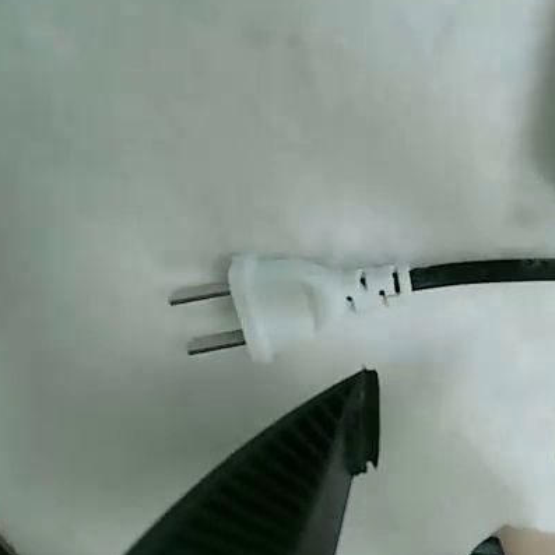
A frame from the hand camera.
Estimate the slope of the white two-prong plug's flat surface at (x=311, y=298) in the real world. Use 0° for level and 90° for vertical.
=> 0°.
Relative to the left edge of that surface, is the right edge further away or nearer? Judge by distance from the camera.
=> Nearer.
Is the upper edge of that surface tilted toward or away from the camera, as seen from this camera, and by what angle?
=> 26° toward the camera.
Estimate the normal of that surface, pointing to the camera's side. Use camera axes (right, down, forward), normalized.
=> (-0.20, 0.41, -0.89)
